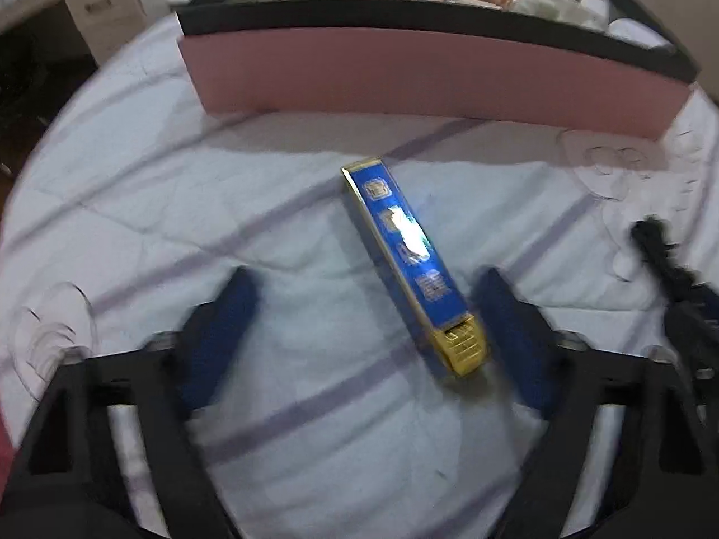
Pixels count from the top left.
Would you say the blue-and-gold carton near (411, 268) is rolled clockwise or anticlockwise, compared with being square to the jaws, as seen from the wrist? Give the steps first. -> Ends: upper (356, 161); lower (466, 374)
Axis, lower to upper (right, down, forward): [-0.40, -0.89, 0.23]
Fingers: [0.00, -0.50, 0.86]
Result: anticlockwise
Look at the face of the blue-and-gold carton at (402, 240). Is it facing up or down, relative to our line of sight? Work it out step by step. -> Normal (right, down, forward): [0.01, -0.34, -0.94]
Result: up
